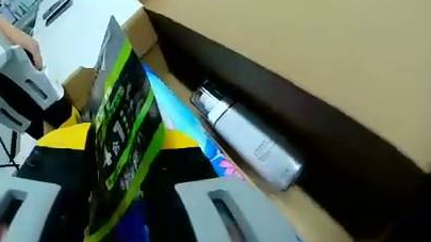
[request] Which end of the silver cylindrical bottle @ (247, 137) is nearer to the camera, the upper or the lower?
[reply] lower
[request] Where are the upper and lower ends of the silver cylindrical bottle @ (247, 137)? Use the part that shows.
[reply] (199, 88) and (291, 185)
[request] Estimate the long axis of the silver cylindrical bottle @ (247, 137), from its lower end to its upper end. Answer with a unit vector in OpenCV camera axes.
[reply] (-0.58, -0.63, 0.52)
